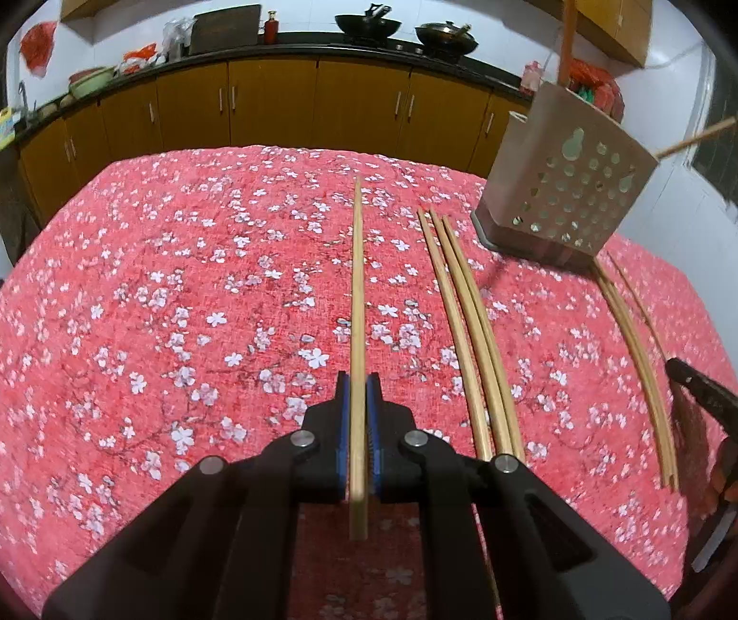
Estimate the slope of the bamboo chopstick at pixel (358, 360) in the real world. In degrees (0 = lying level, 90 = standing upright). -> 4 deg
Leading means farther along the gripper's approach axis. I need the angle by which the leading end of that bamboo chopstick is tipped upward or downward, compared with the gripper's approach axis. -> up by 33 deg
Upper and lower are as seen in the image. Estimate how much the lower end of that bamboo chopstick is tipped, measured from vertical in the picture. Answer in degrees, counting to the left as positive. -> 0
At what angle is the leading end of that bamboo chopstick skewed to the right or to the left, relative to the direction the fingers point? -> 0 deg
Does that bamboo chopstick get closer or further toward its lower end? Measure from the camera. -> closer
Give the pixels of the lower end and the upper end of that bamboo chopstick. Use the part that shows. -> (358, 540) and (357, 177)
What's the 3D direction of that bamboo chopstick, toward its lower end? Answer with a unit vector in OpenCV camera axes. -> x=0.03, y=0.74, z=-0.67
